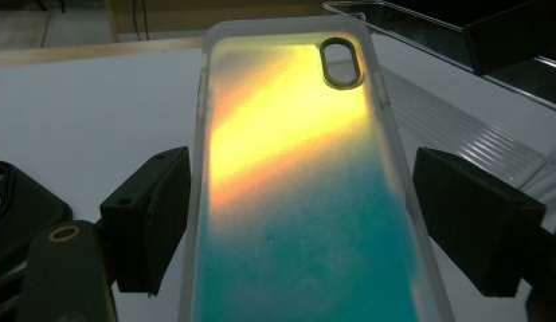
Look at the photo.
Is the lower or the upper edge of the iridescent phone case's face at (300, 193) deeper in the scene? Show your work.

Normal (right, down, forward): [-0.02, -0.47, -0.88]
Result: Upper.

